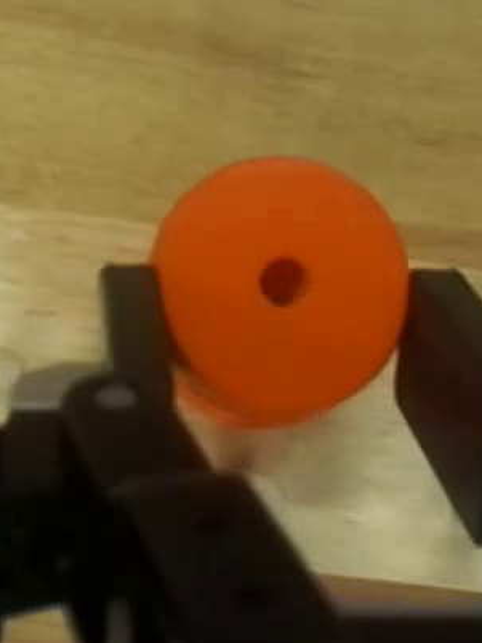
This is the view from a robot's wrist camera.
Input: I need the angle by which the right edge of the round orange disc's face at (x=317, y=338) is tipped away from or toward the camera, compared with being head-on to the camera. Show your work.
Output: Normal (right, down, forward): x=0.07, y=-0.04, z=-1.00
Result: Away by 8°.
